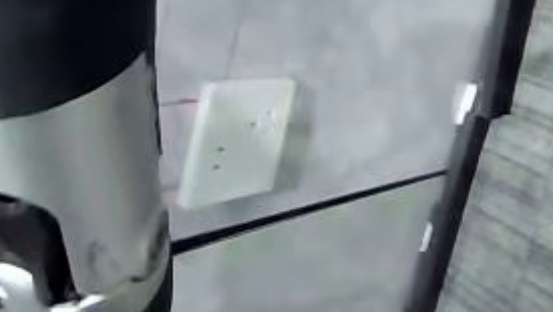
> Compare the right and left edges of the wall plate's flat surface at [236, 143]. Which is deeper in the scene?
Right.
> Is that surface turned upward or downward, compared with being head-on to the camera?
Down.
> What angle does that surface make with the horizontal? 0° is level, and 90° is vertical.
90°.
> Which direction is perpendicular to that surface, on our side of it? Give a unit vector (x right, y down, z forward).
(0.70, 0.40, -0.59)
